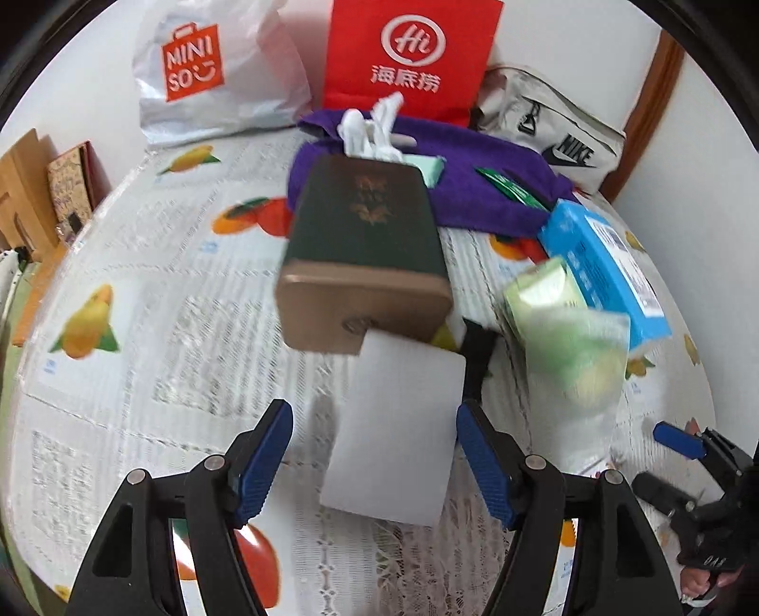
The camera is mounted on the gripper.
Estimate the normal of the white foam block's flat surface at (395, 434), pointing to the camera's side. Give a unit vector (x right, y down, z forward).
x=0.17, y=-0.53, z=-0.83
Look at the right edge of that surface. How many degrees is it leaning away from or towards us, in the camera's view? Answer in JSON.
{"direction": "away", "degrees": 13}
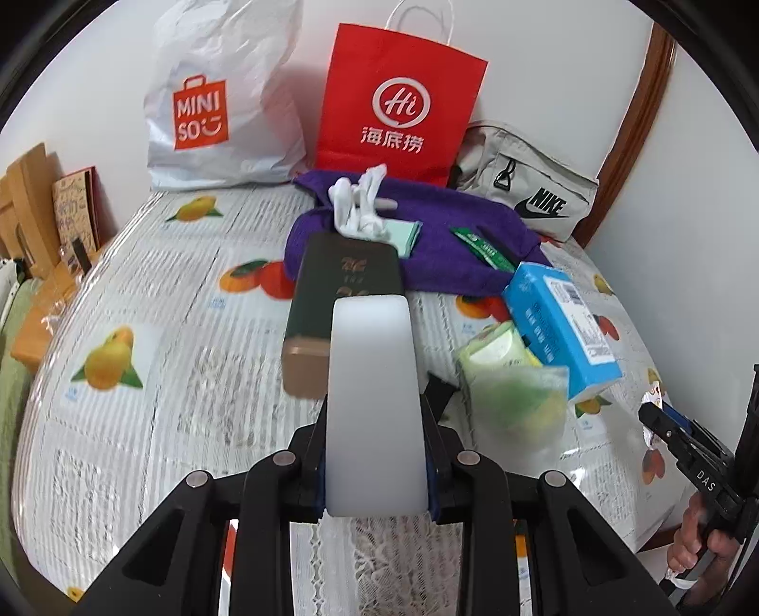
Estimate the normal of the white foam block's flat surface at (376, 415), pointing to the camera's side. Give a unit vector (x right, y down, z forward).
x=0.03, y=-0.62, z=-0.78
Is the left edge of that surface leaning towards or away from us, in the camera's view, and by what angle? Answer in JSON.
{"direction": "towards", "degrees": 2}
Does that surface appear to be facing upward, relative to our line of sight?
yes
